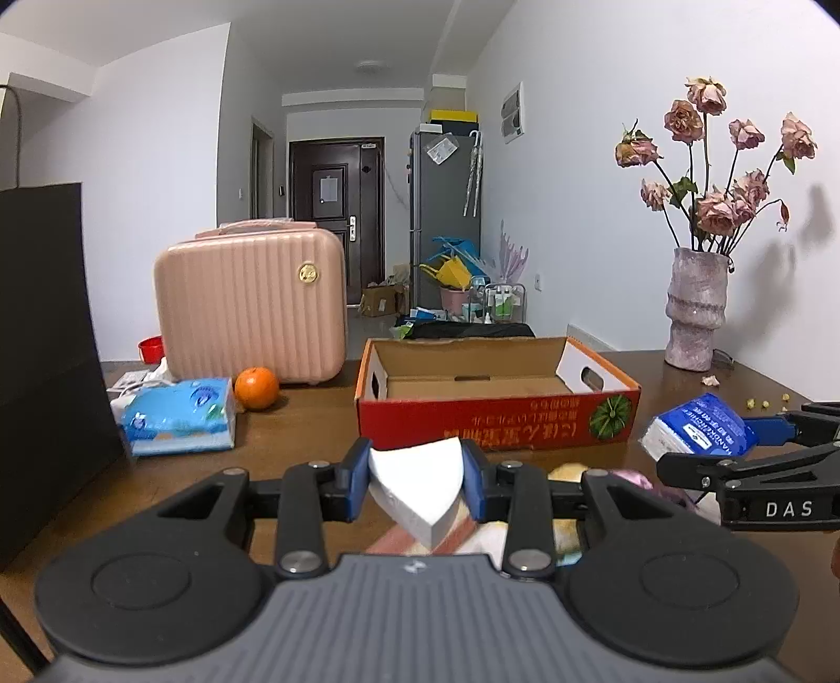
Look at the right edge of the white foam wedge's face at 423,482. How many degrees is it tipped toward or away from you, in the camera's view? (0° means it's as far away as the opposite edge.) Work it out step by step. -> Normal (right, down, forward): x=-0.01, y=-0.79, z=-0.61
Result: 0°
